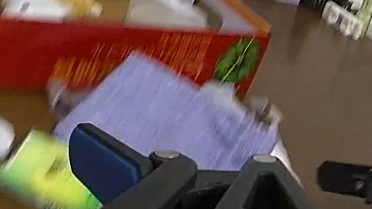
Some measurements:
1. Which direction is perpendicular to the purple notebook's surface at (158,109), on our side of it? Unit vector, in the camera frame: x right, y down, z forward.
x=0.00, y=-0.58, z=-0.81
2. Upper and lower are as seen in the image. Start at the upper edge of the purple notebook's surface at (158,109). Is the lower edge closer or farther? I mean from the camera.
closer
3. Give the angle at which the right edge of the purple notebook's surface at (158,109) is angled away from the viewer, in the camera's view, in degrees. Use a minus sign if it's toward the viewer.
-3
